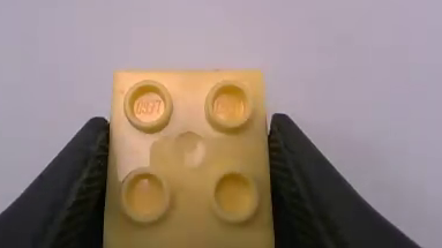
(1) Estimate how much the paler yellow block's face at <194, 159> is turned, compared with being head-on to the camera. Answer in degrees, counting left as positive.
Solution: -2
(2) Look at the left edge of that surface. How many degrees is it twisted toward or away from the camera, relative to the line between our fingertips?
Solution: toward by 2 degrees
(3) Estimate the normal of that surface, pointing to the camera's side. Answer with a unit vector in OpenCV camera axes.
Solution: [0.09, -0.15, -0.99]
